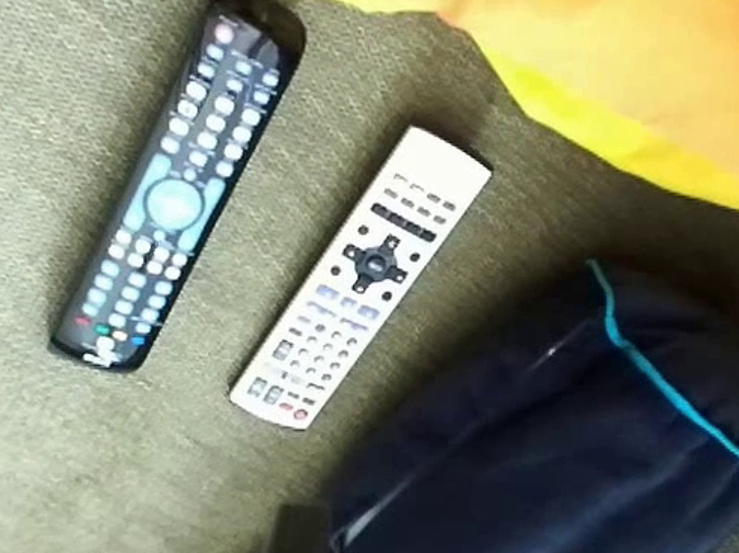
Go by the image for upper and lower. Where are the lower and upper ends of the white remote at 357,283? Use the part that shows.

264,422 and 452,142

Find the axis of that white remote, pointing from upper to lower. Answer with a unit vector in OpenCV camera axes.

(-0.52, 0.76, 0.40)

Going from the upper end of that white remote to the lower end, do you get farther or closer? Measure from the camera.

Farther.

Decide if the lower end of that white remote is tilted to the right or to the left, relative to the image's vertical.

Left.

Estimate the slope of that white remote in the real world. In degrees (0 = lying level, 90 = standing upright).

4°.

